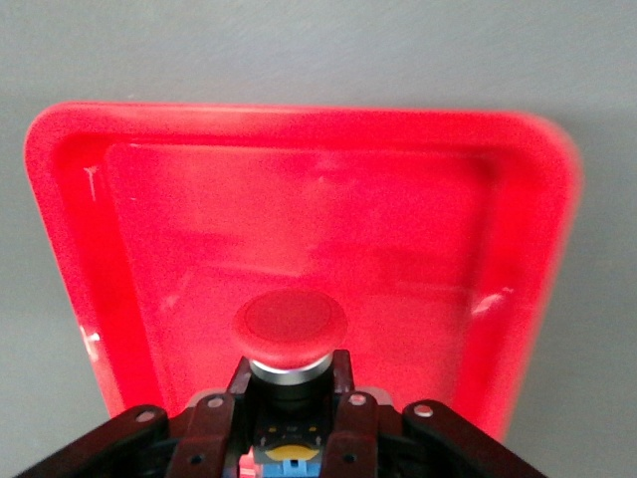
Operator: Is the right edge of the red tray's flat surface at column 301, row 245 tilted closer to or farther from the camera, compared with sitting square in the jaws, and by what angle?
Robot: Closer by 8°
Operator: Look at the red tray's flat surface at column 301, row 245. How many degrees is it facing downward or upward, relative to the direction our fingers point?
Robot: Down by 21°
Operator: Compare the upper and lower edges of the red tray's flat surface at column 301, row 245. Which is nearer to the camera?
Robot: Upper
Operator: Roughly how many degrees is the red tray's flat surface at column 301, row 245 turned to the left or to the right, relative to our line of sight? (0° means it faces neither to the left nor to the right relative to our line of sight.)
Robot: Left by 12°
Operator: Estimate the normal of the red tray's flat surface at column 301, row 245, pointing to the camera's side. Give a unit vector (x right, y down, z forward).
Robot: x=-0.14, y=0.42, z=-0.89
